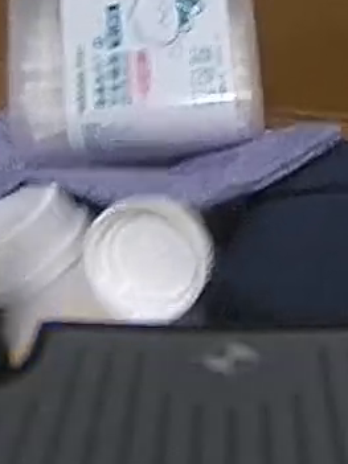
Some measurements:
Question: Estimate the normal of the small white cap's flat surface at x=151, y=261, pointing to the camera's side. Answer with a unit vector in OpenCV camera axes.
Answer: (-0.30, -0.16, -0.94)

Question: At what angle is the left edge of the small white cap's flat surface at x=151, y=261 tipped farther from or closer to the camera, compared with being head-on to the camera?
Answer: farther from the camera by 19 degrees

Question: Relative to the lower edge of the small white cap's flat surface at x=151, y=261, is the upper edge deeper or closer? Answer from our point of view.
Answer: deeper

